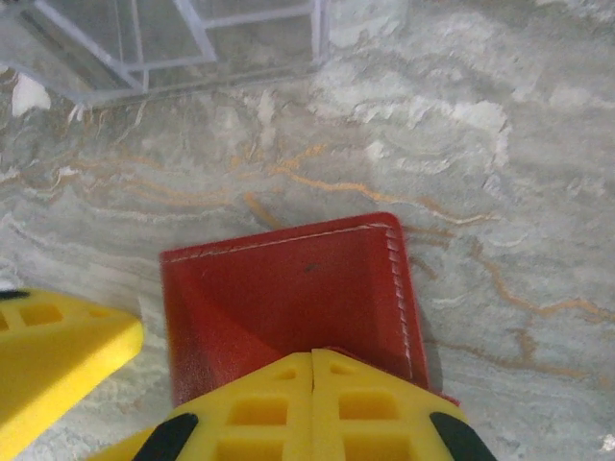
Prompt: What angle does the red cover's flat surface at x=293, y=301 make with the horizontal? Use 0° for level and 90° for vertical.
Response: 3 degrees

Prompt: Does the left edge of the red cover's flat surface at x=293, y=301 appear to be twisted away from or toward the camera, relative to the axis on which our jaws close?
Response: away

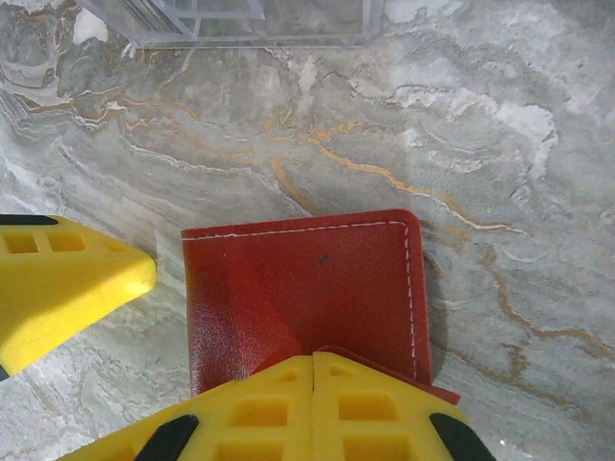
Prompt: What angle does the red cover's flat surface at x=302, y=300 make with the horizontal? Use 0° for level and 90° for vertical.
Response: 7 degrees

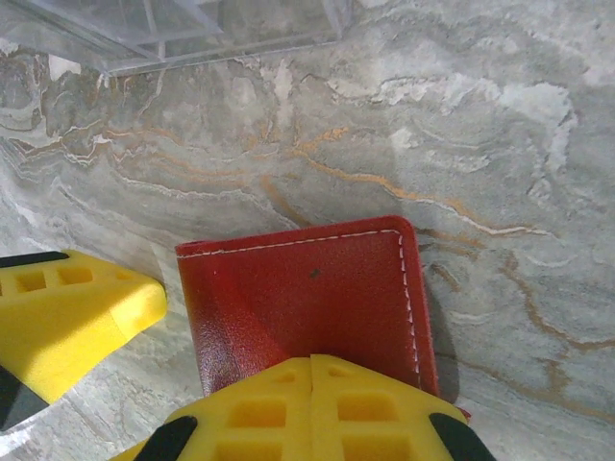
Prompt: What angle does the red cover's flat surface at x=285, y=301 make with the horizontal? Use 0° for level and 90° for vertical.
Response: 6 degrees

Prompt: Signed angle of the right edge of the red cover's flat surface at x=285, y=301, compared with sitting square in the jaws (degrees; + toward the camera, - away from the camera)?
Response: 30

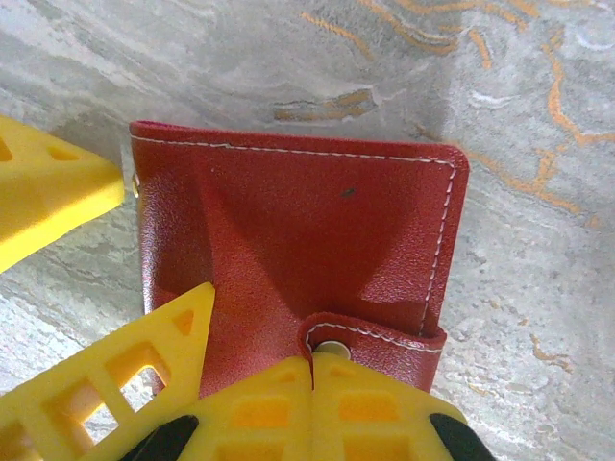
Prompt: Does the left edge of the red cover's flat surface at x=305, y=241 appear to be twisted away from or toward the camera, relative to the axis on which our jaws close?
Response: away

